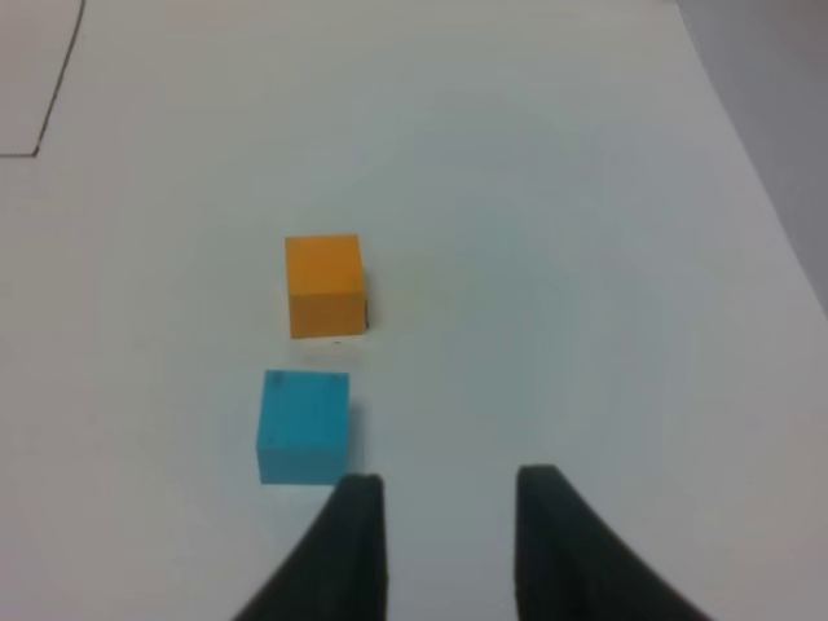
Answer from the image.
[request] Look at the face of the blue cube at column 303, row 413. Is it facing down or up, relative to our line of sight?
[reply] up
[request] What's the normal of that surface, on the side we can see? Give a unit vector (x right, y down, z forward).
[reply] (0.09, -0.60, -0.80)
